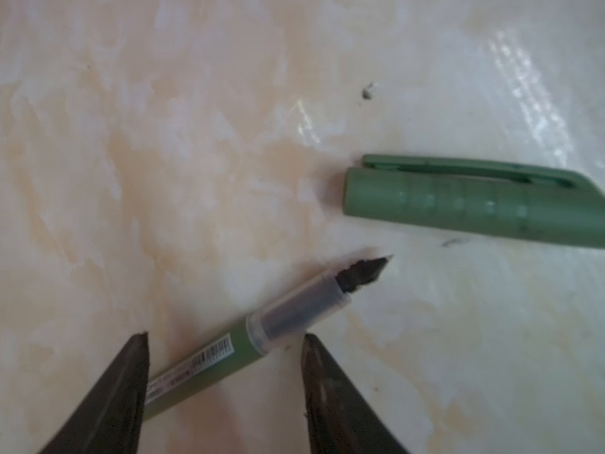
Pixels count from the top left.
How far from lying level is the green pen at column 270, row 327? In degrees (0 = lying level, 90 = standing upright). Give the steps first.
Ends: left column 140, row 405; right column 390, row 254
Axis, right to left (right, down, forward): (-0.83, 0.54, 0.12)
Up: (-0.08, 0.17, -0.98)
Result: 2 degrees

